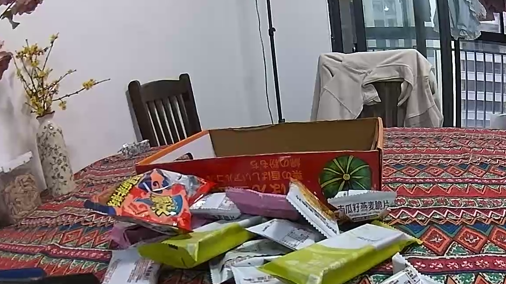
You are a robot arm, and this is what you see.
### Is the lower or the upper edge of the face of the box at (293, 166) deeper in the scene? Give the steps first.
Normal (right, down, forward): x=-0.34, y=0.25, z=-0.91
Result: the lower edge

